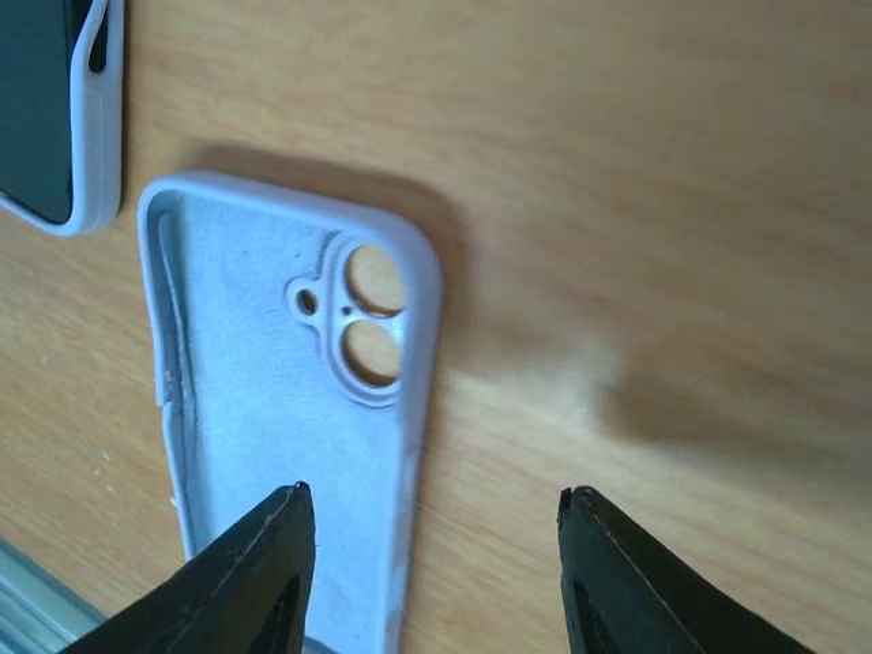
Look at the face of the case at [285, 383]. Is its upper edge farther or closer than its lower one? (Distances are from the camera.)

Closer

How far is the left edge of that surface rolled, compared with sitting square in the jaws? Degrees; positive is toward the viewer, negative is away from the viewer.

-24

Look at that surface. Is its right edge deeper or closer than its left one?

Closer

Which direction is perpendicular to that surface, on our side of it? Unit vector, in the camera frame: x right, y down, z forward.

(-0.41, 0.37, -0.84)

